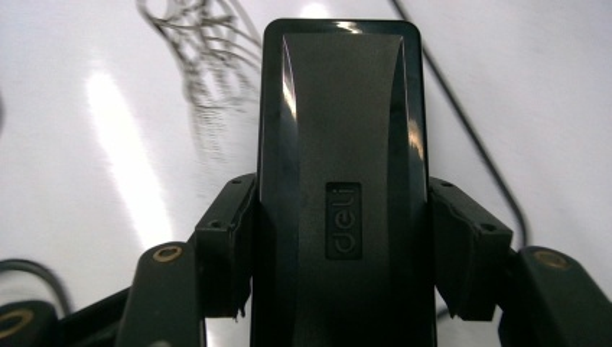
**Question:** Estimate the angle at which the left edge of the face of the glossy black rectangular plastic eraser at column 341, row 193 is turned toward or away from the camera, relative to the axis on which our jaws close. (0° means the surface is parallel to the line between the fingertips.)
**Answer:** 2° away from the camera.

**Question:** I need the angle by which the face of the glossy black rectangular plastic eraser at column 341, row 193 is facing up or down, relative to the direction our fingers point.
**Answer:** 27° up.

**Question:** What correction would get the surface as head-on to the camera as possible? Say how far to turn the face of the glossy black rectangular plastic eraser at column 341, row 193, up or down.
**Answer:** Turn it 6° down.

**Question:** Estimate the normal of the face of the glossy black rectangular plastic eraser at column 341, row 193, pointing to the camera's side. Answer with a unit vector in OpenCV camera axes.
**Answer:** (-0.02, -0.16, -0.99)

